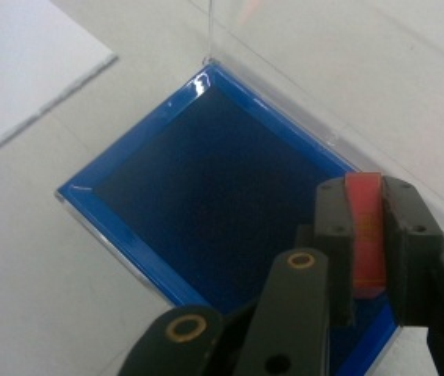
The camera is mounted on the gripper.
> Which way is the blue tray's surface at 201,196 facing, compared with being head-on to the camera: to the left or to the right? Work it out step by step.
Normal (right, down, forward): x=-0.22, y=-0.34, z=-0.92
Result: left
